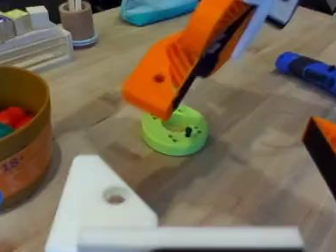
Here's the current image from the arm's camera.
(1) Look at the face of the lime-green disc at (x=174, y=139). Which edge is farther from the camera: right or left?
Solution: The right edge
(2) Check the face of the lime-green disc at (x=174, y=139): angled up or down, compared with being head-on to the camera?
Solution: Up
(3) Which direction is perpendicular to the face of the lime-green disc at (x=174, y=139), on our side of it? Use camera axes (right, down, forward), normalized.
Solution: x=0.09, y=-0.73, z=-0.67
